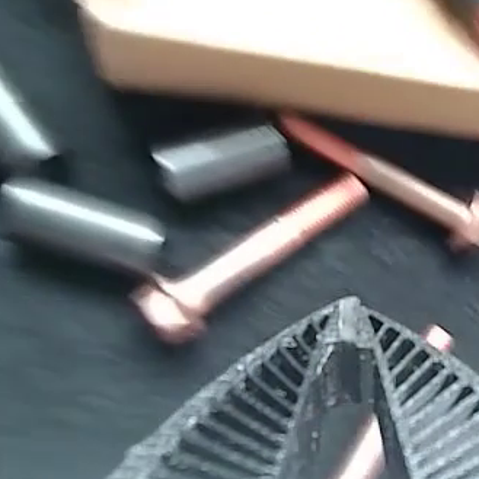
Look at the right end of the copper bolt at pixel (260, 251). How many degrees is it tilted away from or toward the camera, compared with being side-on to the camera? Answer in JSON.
{"direction": "away", "degrees": 20}
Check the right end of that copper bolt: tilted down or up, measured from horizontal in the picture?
Up.
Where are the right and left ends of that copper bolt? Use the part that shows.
(361, 182) and (150, 326)
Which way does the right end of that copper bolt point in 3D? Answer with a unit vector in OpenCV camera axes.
[0.79, -0.54, 0.31]
